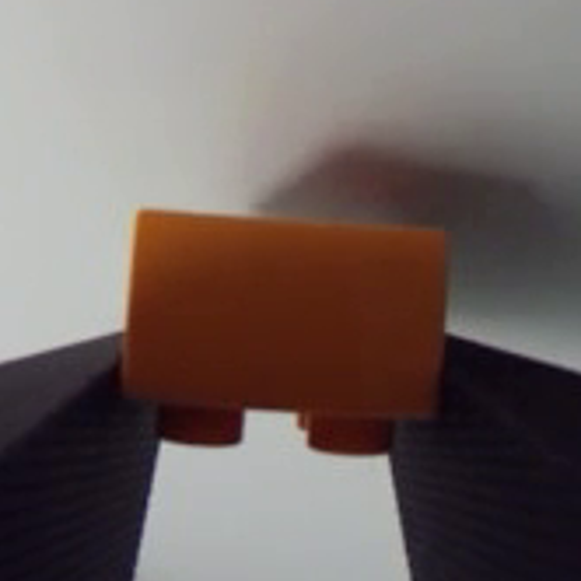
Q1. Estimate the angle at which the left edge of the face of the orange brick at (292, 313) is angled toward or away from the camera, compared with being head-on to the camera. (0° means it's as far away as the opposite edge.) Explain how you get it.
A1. Normal (right, down, forward): (0.06, 0.04, -1.00)
Result: Toward by 3°.

